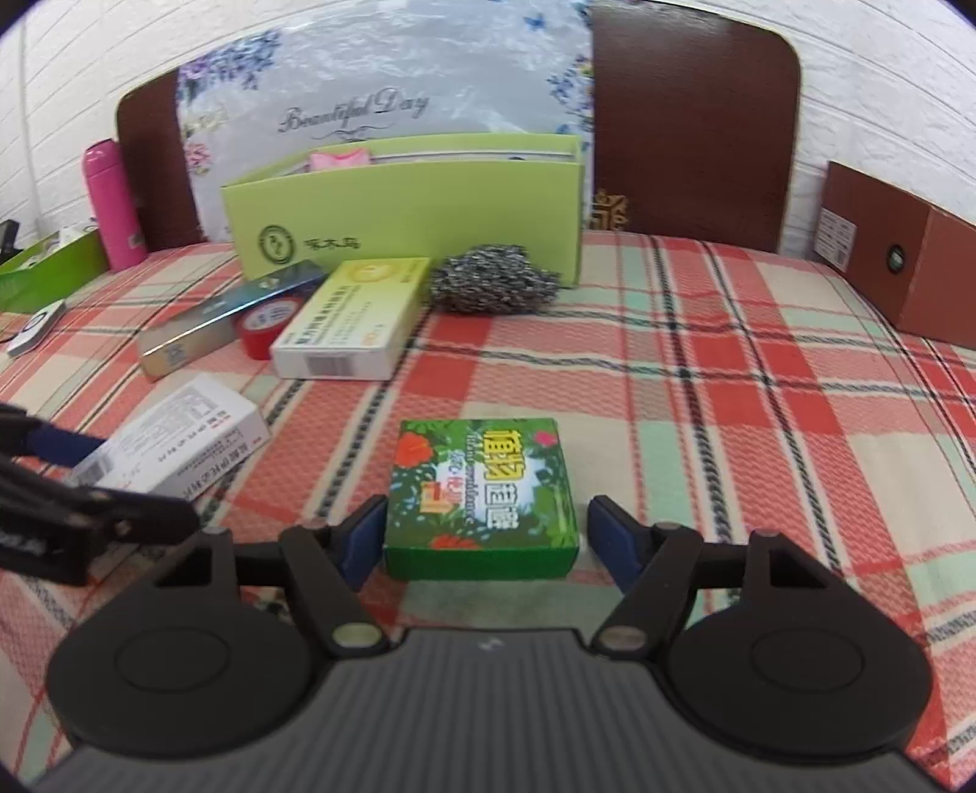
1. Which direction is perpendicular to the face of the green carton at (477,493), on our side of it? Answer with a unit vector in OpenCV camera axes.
[-0.01, -0.76, -0.65]
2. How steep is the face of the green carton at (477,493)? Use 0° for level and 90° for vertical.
1°
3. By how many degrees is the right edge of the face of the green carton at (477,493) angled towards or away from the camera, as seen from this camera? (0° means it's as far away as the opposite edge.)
2° towards
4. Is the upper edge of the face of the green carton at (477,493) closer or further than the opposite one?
Further
